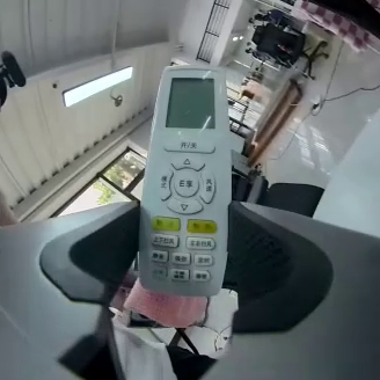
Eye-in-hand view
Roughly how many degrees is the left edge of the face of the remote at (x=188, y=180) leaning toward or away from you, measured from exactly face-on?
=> 2° away from me
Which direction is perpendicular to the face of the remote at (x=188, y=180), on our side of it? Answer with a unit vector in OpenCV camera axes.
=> x=-0.03, y=0.02, z=-1.00
